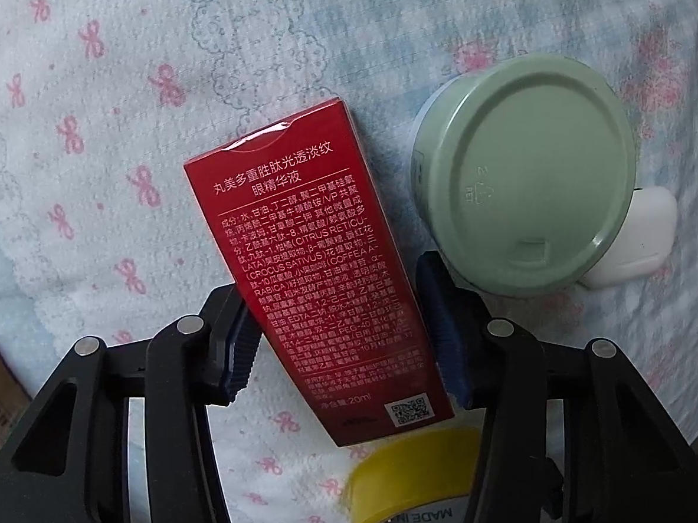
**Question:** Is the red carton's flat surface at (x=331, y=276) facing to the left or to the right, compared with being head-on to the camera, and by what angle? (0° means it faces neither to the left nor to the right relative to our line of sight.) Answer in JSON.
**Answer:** {"direction": "left", "degrees": 3}

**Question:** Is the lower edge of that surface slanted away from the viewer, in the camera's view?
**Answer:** yes

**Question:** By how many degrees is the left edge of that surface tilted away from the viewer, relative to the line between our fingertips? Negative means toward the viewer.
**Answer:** 1

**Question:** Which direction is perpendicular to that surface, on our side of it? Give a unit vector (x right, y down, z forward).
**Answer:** (0.00, 0.36, -0.93)

